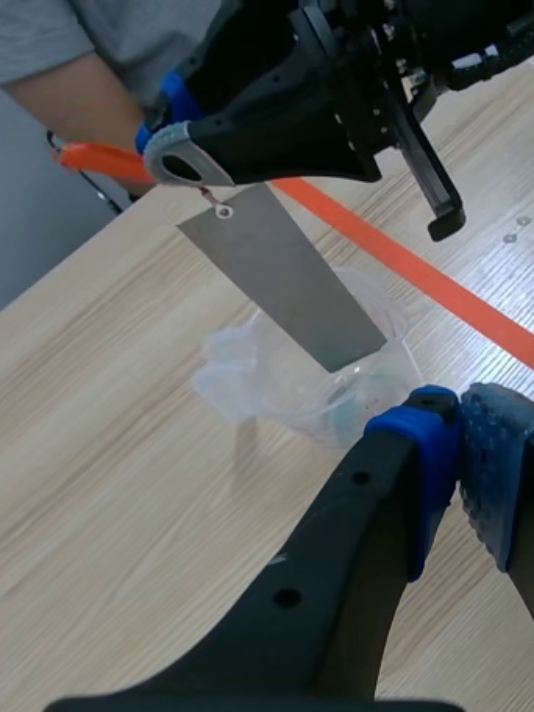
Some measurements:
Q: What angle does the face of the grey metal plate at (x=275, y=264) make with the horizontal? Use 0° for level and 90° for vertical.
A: 77°
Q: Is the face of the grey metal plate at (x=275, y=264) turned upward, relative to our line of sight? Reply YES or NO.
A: NO
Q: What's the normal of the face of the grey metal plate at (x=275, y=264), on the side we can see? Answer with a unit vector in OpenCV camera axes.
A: (0.00, 0.66, -0.75)
